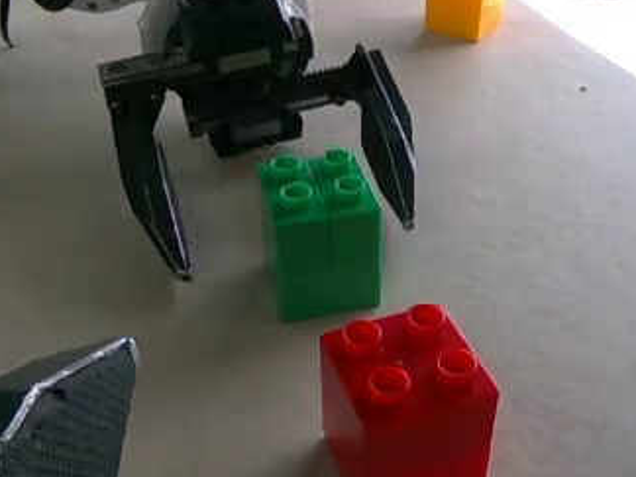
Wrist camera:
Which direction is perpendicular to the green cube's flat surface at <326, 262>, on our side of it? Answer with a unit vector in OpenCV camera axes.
[0.16, 0.58, -0.80]
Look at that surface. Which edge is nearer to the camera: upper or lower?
upper
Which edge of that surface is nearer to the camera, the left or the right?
left
